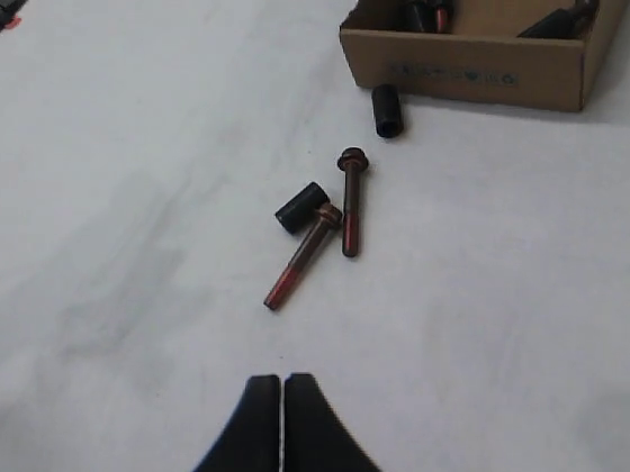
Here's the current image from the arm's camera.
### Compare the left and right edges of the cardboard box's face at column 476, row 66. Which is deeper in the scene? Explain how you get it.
Normal (right, down, forward): [-0.45, 0.81, -0.36]
Result: left

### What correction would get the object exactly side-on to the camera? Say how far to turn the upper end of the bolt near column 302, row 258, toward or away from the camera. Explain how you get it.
Ends: upper column 334, row 206; lower column 270, row 309
Axis, lower to upper (right, down, forward): [0.52, -0.83, 0.18]
Result: turn it 8 deg toward the camera

